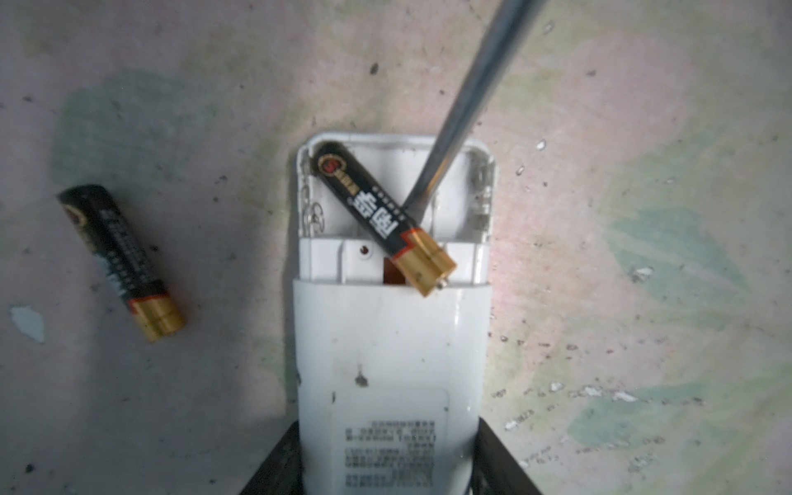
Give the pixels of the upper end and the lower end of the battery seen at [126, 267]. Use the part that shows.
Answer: [77, 186] and [167, 336]
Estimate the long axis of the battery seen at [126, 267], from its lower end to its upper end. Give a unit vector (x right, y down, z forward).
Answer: [-0.43, -0.90, -0.08]
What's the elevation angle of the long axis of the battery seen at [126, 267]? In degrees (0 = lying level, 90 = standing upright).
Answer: 3°
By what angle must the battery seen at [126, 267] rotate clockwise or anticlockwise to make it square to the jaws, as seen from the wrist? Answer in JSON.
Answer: {"turn": "clockwise", "degrees": 27}
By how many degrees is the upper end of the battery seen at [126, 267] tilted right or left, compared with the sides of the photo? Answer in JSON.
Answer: {"direction": "left", "degrees": 31}
